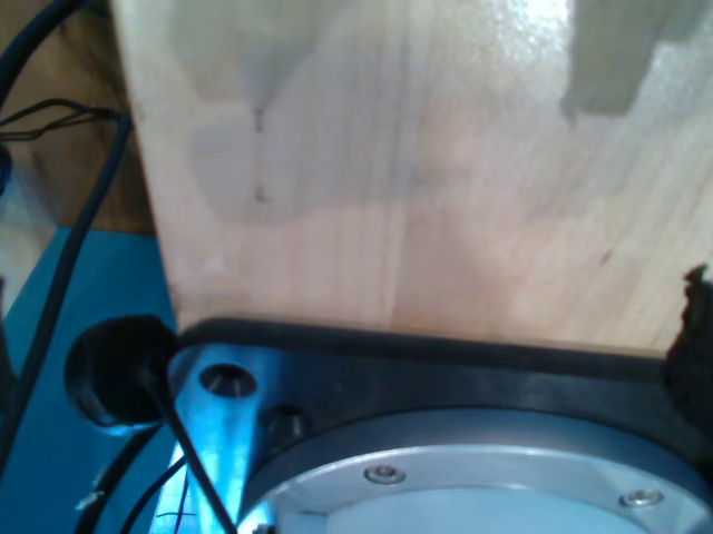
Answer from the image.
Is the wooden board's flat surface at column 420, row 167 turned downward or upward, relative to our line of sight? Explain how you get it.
Normal (right, down, forward): (-0.06, 0.70, -0.72)
Result: downward
